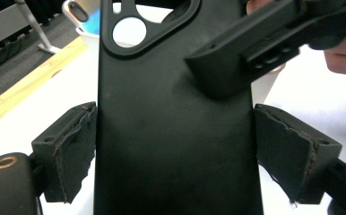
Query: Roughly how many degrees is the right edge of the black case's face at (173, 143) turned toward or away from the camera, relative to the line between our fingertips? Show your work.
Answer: Normal (right, down, forward): x=-0.02, y=-0.17, z=-0.99
Line between the fingertips: x=1.00, y=0.00, z=0.09
Result: 6° toward
